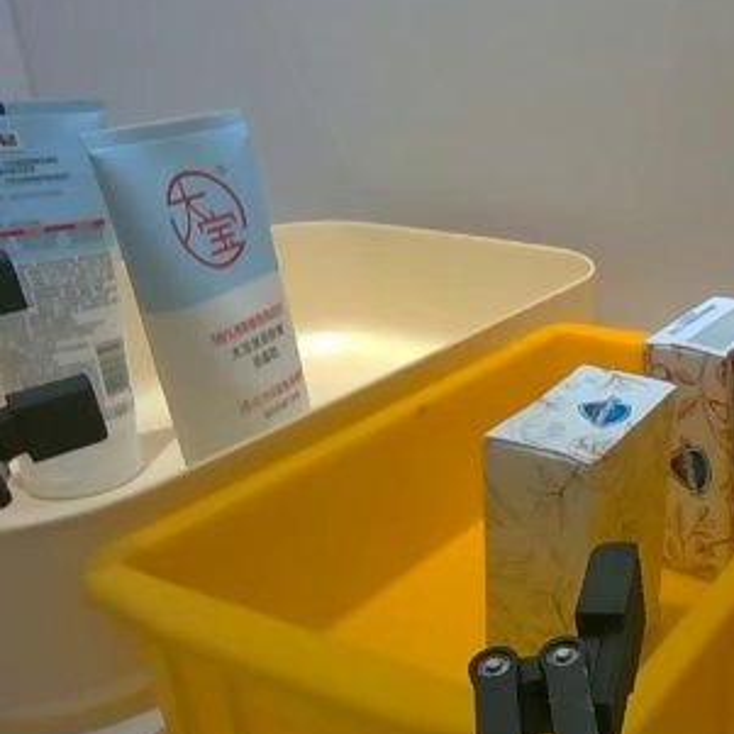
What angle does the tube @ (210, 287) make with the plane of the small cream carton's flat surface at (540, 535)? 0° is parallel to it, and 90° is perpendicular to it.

8 degrees

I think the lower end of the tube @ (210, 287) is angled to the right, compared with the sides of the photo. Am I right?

Yes

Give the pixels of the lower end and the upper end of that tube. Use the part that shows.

(247, 451) and (171, 113)

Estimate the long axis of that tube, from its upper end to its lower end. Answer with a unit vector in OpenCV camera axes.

(0.17, 0.97, 0.14)

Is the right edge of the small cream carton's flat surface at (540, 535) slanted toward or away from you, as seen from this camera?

Toward

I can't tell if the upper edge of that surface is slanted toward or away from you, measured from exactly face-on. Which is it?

Toward

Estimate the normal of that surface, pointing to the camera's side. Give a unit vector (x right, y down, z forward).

(-0.62, 0.36, -0.70)

